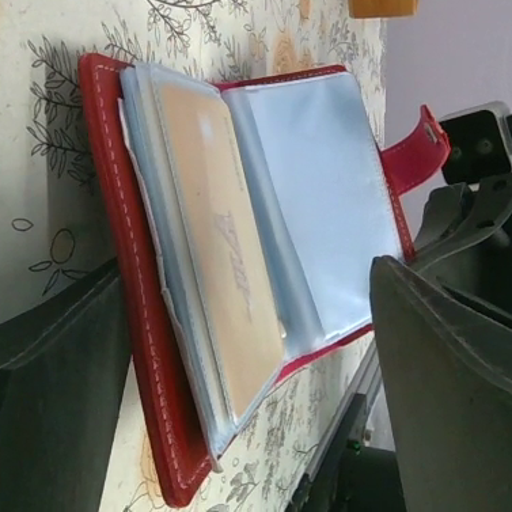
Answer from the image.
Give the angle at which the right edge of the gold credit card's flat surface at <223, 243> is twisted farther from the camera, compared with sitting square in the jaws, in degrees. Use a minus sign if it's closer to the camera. 67
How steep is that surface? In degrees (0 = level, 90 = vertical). 16 deg
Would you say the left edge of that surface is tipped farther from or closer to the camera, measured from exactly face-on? Closer to the camera
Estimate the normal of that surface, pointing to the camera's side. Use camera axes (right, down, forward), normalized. x=0.92, y=-0.19, z=-0.34
